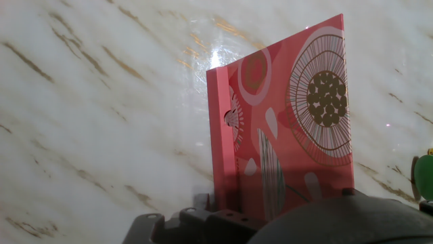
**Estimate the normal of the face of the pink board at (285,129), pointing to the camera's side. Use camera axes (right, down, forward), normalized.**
x=-0.92, y=0.08, z=-0.39

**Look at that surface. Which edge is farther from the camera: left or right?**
left

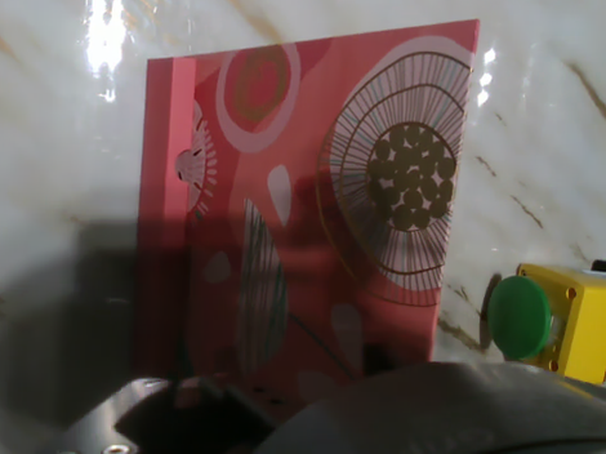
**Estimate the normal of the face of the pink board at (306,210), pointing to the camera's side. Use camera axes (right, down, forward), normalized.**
x=-0.73, y=0.03, z=-0.68

